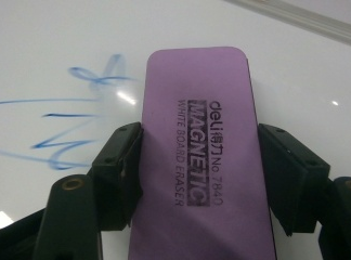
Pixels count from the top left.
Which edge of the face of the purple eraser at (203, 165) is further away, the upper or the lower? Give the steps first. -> Normal (right, down, forward): [-0.08, -0.38, -0.92]
Result: Upper
